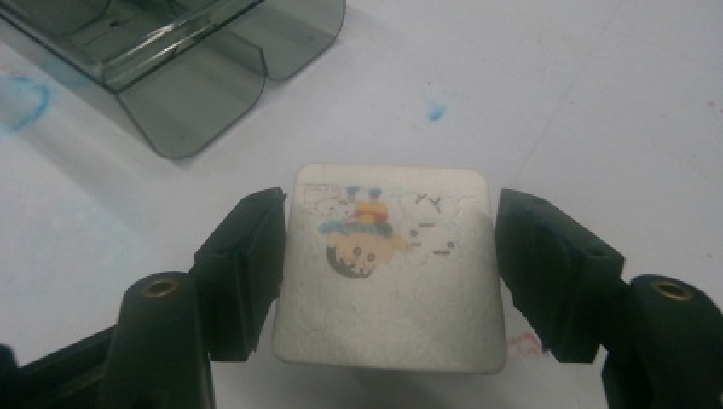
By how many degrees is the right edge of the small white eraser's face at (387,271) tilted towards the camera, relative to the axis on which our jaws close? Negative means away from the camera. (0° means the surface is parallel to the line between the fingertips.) 1
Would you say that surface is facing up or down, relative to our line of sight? up
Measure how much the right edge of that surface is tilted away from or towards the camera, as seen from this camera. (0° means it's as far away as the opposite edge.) away by 3 degrees
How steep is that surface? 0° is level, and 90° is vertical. 10 degrees
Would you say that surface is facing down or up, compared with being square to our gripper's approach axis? up
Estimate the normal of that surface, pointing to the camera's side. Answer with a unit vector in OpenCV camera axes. x=-0.01, y=-0.36, z=-0.93
